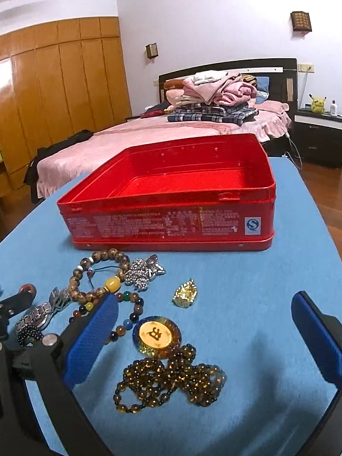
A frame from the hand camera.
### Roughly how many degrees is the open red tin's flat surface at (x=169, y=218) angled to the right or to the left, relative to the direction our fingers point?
Left by 7°

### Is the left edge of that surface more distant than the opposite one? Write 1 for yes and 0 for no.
1

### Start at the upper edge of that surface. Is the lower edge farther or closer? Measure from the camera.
Farther

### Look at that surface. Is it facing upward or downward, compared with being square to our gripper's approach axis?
Down

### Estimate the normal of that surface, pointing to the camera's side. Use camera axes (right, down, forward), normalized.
[-0.24, 0.57, -0.79]

